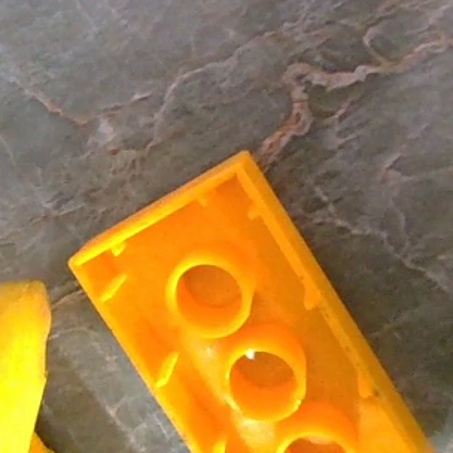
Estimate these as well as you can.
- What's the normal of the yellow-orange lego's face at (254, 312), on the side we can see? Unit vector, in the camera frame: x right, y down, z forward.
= (-0.17, 0.33, -0.93)
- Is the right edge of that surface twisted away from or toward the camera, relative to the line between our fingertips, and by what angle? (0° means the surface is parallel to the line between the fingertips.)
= 7 degrees toward the camera.
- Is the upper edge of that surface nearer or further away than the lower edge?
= Nearer.
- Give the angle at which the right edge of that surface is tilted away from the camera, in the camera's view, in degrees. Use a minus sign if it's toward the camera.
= -8
